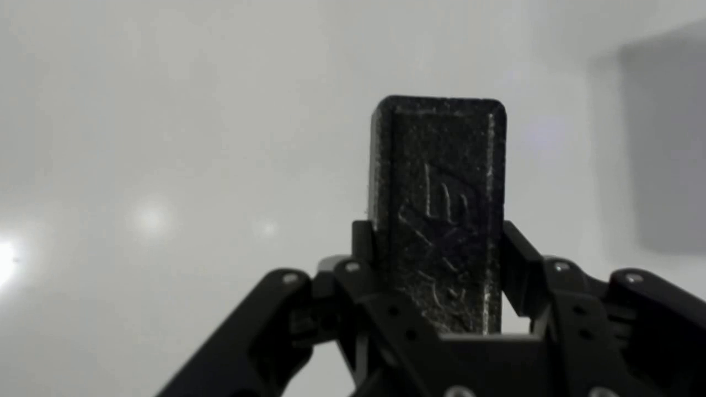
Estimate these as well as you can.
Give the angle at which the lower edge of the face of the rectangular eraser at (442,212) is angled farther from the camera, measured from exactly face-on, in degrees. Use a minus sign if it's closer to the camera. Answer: -2
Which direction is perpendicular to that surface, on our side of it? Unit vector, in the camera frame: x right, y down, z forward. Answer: (0.01, -0.06, -1.00)
